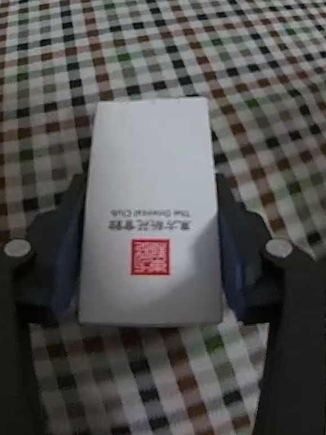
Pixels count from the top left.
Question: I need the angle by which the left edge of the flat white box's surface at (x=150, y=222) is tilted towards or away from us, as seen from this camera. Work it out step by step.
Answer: Normal (right, down, forward): x=-0.02, y=-0.25, z=-0.97
Result: Away by 3 degrees

